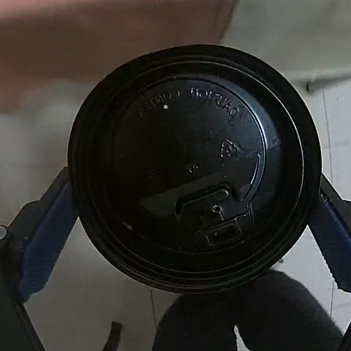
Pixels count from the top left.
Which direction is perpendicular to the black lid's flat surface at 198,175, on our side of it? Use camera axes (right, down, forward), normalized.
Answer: x=-0.07, y=0.12, z=-0.99
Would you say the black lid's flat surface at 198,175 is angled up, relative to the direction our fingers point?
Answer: Yes.
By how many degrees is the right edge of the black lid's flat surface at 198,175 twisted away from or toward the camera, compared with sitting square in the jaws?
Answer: 2 deg toward.
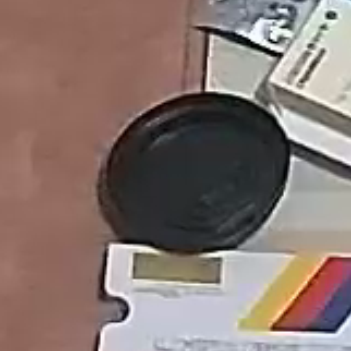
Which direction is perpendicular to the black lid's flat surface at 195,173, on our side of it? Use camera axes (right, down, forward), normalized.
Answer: x=-0.06, y=-0.54, z=-0.84
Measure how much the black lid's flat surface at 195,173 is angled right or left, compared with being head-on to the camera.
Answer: 3 deg left.
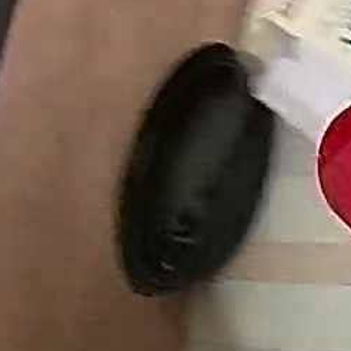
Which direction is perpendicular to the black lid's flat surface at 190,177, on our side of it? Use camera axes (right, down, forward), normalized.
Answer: x=-0.74, y=-0.22, z=-0.63
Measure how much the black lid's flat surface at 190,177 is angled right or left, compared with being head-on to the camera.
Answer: 49 deg left.
